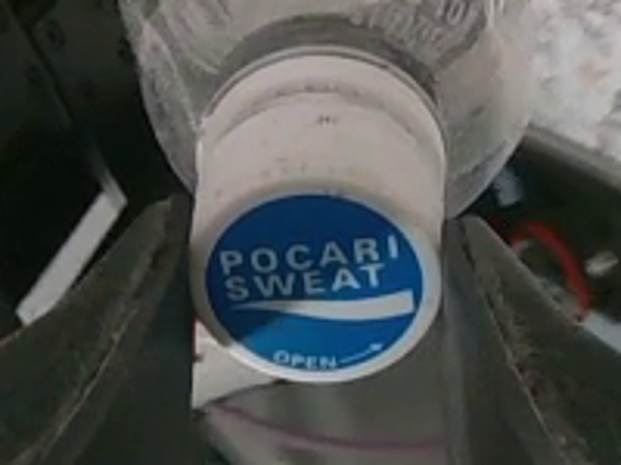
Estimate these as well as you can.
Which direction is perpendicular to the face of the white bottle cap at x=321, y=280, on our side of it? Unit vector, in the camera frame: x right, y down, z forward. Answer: (-0.03, 0.48, -0.87)
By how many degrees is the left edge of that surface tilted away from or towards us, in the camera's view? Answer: Away by 2°
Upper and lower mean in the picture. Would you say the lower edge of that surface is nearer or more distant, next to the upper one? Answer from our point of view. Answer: More distant
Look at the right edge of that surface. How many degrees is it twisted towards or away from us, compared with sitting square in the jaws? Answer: Towards by 1°
